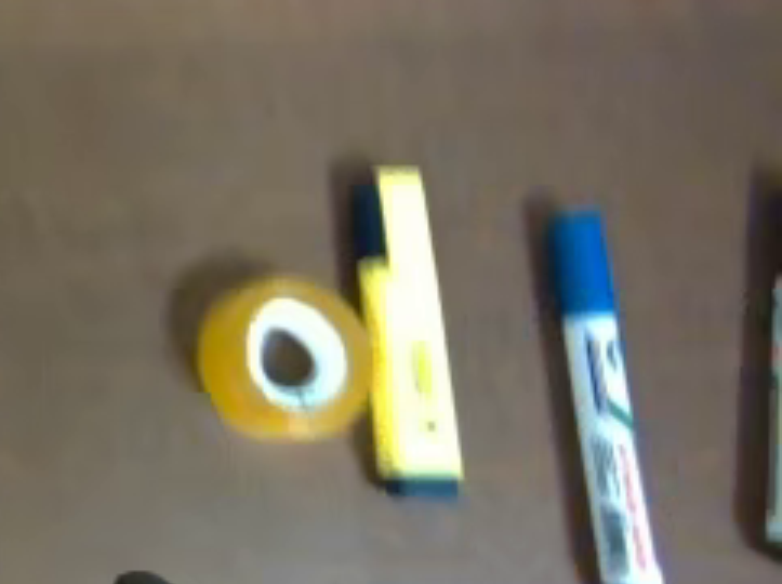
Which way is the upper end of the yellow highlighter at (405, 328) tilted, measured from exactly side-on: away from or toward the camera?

away from the camera

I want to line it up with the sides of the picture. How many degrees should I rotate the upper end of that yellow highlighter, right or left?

turn it right by 7°

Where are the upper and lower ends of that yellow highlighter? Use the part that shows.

(386, 166) and (425, 495)

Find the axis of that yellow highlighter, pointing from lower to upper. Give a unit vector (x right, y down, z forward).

(-0.09, -0.98, 0.17)

